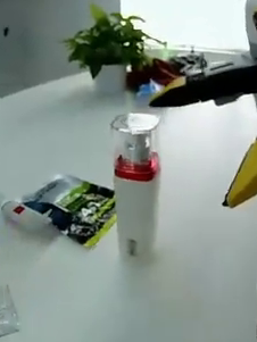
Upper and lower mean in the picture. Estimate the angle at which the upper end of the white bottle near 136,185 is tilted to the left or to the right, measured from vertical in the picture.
left by 1 degree
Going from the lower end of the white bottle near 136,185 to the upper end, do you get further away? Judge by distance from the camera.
no
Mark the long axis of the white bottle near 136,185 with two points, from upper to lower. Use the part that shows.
135,113 and 137,256
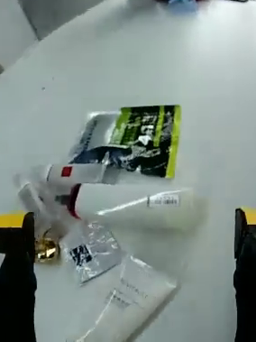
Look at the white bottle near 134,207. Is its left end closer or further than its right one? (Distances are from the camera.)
further
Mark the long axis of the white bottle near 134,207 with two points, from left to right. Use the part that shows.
68,199 and 200,208
